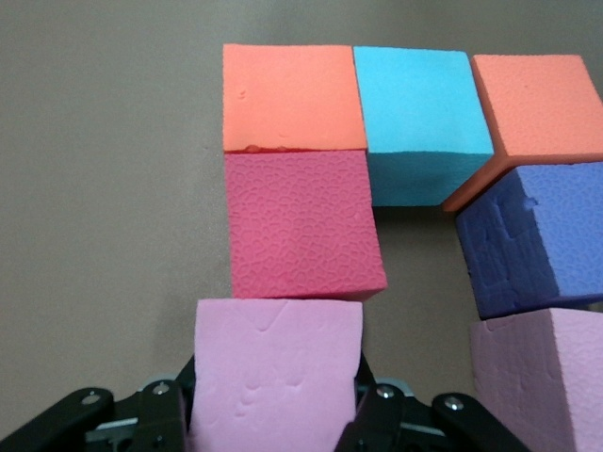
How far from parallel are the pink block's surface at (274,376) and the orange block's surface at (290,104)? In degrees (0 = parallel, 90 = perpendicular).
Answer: 3°
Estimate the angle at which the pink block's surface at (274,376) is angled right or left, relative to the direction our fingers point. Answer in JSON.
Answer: {"direction": "right", "degrees": 6}
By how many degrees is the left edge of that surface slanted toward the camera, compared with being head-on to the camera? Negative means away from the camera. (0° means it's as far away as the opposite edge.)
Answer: 1
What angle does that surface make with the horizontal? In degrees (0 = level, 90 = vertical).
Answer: 2°
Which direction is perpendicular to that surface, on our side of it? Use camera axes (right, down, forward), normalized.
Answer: [0.08, -0.32, -0.94]
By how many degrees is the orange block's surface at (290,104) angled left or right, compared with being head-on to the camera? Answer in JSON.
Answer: {"direction": "right", "degrees": 6}
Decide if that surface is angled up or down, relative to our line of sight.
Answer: up
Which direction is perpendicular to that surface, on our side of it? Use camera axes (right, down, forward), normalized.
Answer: [0.10, -0.37, -0.92]
